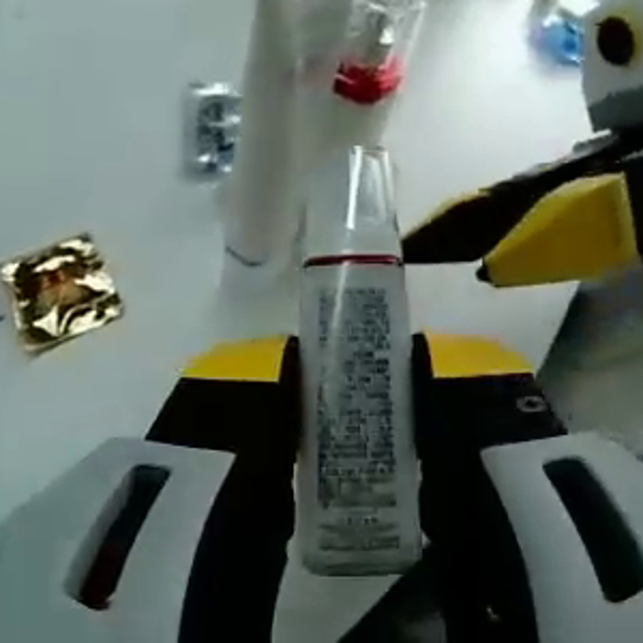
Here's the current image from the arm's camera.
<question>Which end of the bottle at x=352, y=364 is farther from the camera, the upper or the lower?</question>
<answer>Upper</answer>
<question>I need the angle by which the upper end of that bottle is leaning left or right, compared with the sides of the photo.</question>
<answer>1 degree left</answer>
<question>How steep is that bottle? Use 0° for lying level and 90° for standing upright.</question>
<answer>11 degrees</answer>
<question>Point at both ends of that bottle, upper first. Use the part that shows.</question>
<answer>x=347, y=147 and x=356, y=574</answer>
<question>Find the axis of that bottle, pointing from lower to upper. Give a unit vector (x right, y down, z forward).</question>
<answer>x=0.01, y=-0.95, z=0.32</answer>
